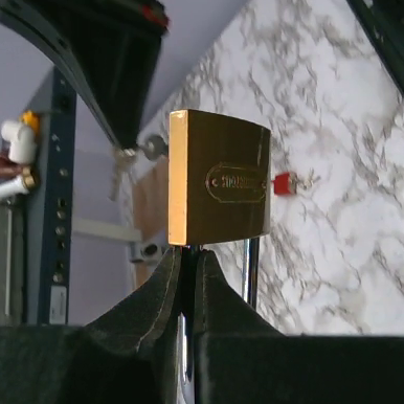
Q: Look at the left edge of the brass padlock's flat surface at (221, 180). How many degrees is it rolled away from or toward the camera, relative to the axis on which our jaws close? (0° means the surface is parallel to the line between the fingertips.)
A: Toward the camera by 44 degrees
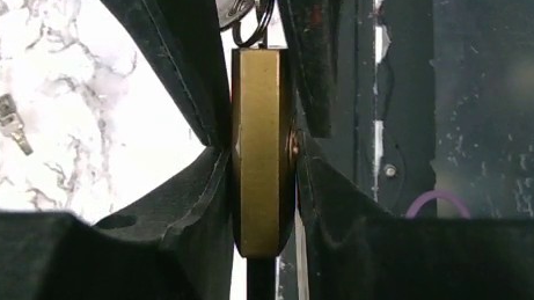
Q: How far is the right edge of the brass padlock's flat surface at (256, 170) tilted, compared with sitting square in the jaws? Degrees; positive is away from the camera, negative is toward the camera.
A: -3
